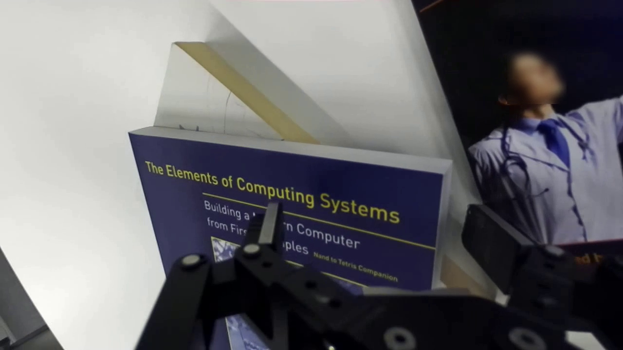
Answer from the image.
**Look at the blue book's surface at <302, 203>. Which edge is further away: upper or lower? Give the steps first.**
Normal (right, down, forward): x=-0.49, y=0.33, z=-0.81
Result: Lower

